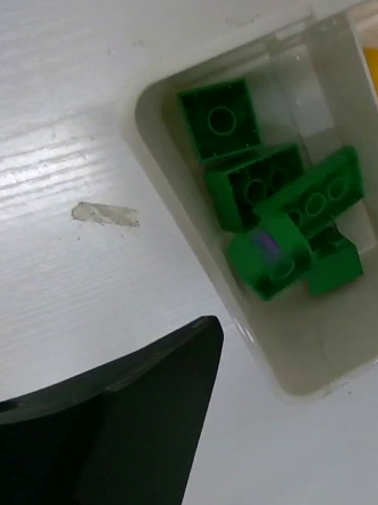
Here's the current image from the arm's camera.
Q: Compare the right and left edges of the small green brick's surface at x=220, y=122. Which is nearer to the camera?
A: left
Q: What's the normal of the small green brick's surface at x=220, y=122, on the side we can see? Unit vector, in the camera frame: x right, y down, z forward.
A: (0.09, 0.38, -0.92)
